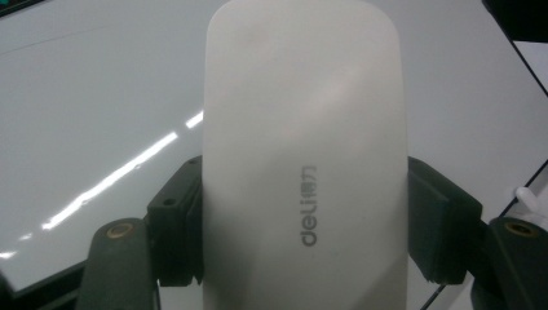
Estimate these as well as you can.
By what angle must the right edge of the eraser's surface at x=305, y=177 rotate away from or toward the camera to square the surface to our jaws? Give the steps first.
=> Normal (right, down, forward): (0.00, -0.06, -1.00)
Line between the fingertips: (1.00, 0.00, 0.00)
Result: 0°
